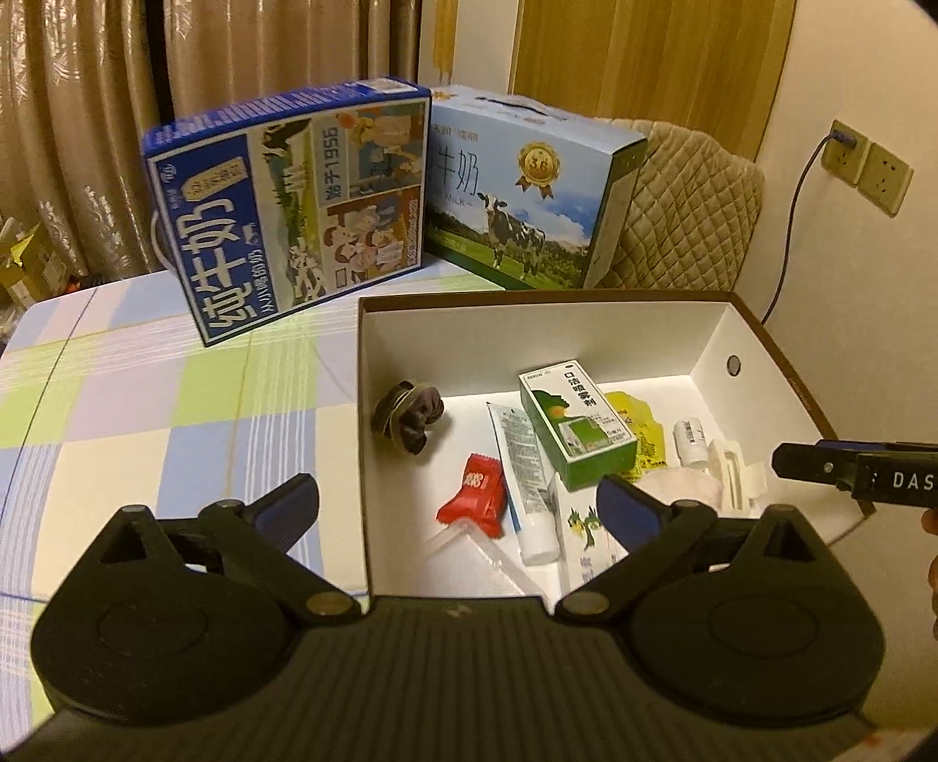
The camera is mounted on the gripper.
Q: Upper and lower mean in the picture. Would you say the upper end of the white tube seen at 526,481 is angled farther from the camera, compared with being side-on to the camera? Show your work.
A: Ends: upper 507,399; lower 543,564
Axis, lower to upper (right, down, forward): x=-0.11, y=-0.69, z=0.72
Result: yes
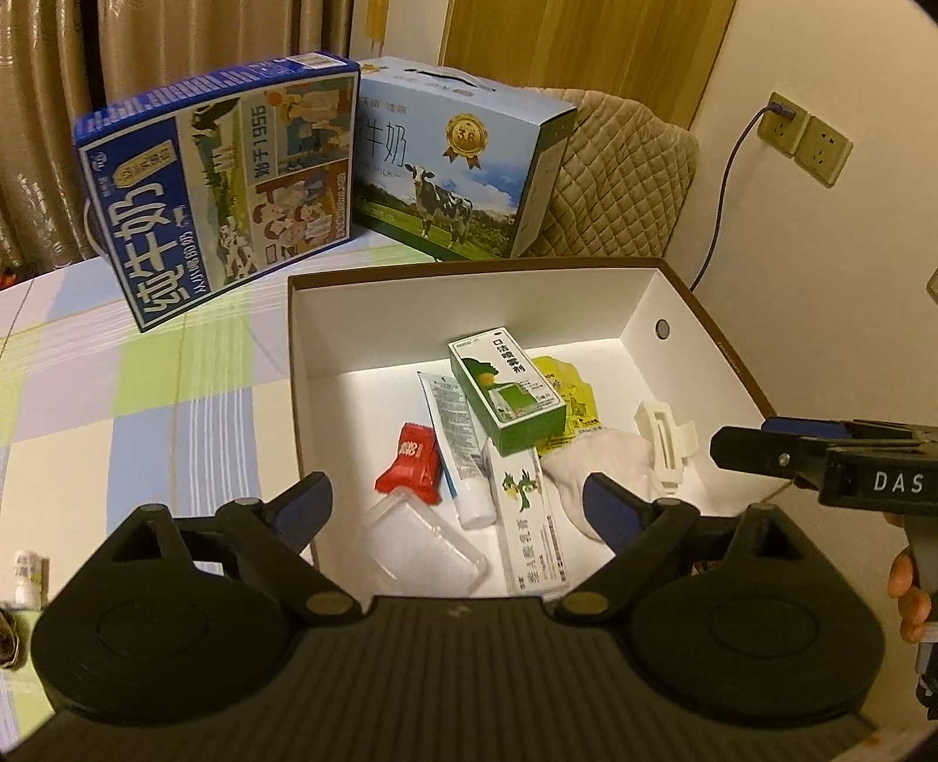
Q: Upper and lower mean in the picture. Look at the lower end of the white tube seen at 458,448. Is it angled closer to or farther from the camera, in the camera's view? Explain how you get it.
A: Ends: lower 480,528; upper 436,367
Axis, upper to lower (right, down, forward): x=0.24, y=0.74, z=-0.63
Result: closer to the camera
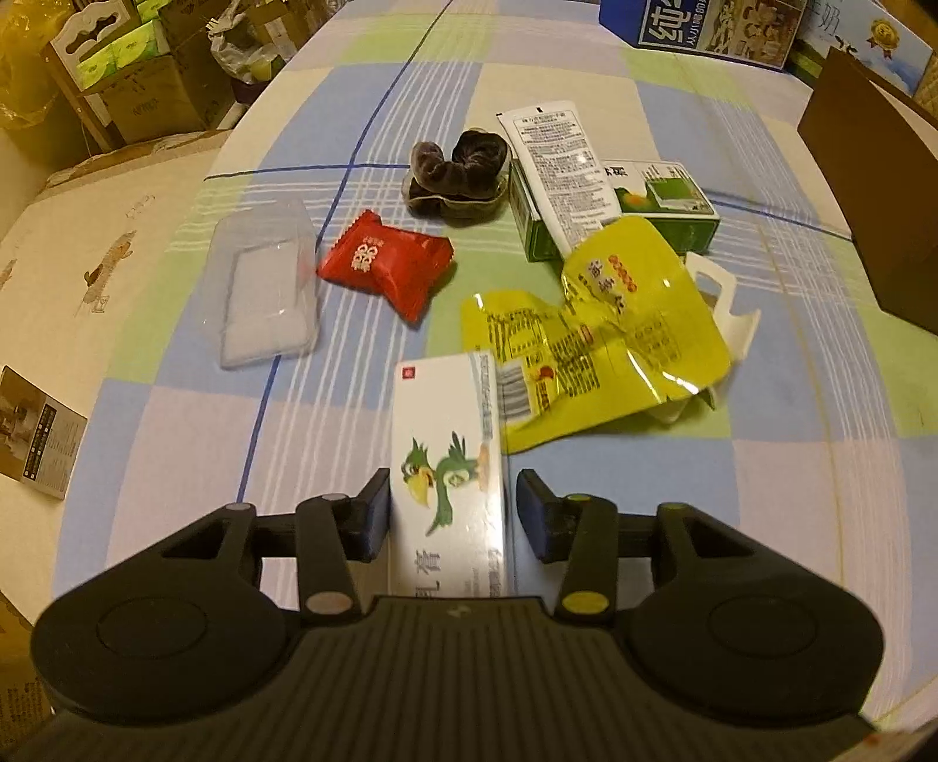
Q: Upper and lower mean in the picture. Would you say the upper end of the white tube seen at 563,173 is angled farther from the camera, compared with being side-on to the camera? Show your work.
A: Ends: upper 528,101; lower 593,247
Axis, lower to upper (right, down, forward): x=-0.23, y=-0.95, z=0.19
Result: yes
